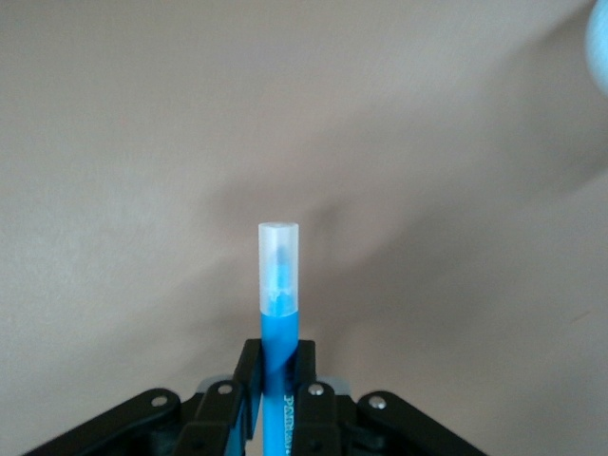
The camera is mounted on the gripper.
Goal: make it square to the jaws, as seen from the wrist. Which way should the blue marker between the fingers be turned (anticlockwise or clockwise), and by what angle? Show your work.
Ends: upper (280, 223); lower (278, 455)
Axis, lower to upper (right, down, forward): [0.01, -1.00, -0.01]
Fingers: [0.00, -0.11, 0.99]
Result: turn it 1° anticlockwise
